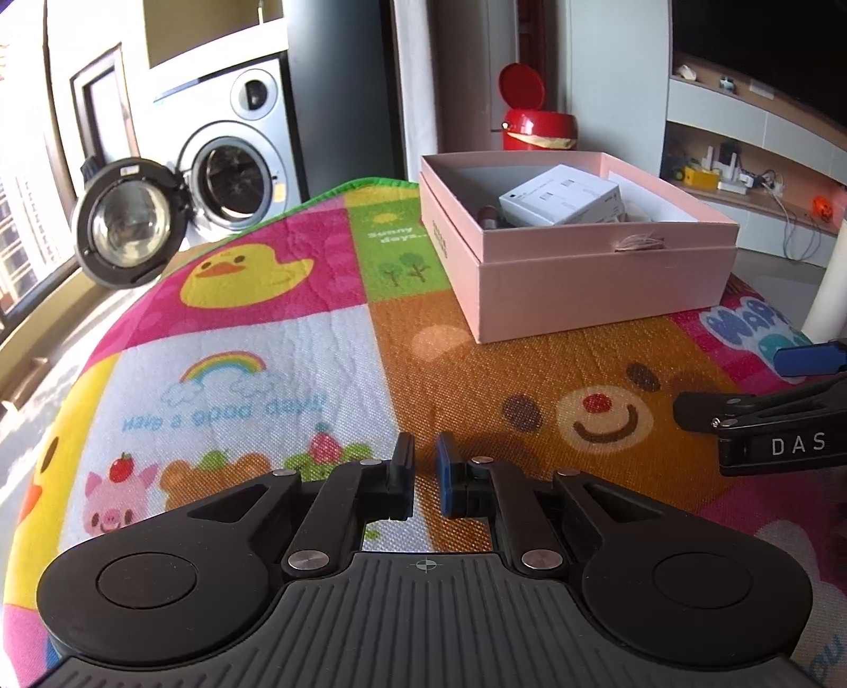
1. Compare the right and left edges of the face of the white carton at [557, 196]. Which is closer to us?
The right edge
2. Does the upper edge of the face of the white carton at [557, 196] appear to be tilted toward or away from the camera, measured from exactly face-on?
Away from the camera
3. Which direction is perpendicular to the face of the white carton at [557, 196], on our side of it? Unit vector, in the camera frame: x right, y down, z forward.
x=-0.37, y=-0.62, z=-0.69
